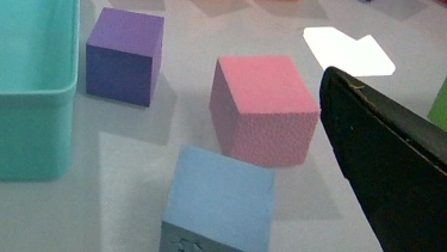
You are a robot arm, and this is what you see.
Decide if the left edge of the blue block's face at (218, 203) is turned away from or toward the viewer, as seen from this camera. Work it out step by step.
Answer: Normal (right, down, forward): (0.16, -0.67, -0.73)
Result: toward the viewer
